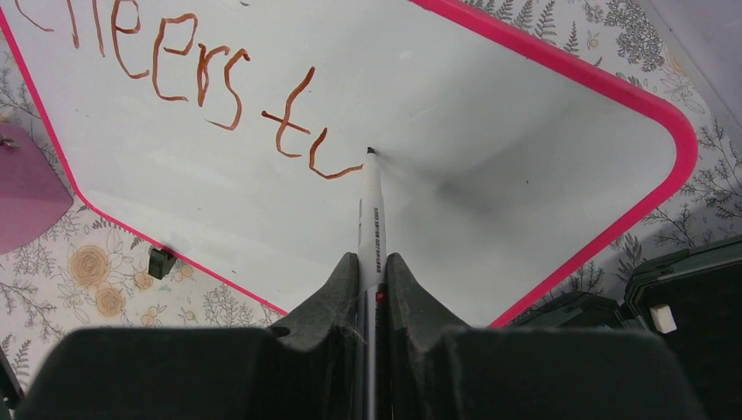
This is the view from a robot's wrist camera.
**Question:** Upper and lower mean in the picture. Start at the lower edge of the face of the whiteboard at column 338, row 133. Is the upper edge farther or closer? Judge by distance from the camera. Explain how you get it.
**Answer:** Normal (right, down, forward): (-0.37, 0.63, -0.69)
Result: closer

